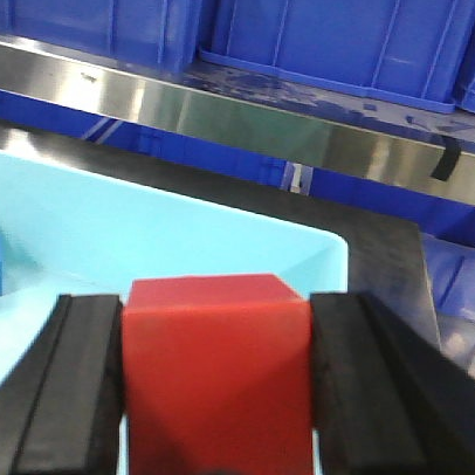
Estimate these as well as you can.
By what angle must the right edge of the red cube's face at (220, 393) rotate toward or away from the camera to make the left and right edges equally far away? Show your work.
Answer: Normal (right, down, forward): x=0.13, y=0.25, z=-0.96
Result: Turn it 6° toward the camera
